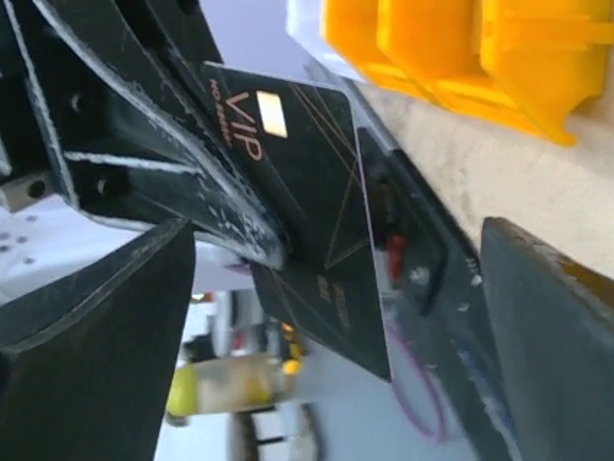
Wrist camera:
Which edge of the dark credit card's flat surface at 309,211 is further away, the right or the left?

The left edge

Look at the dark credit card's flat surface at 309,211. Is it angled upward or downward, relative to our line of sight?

Downward

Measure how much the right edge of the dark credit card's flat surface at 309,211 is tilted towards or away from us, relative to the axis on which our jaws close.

Towards us by 39°

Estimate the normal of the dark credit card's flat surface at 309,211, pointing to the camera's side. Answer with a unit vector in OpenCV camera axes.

(-0.67, 0.48, -0.57)

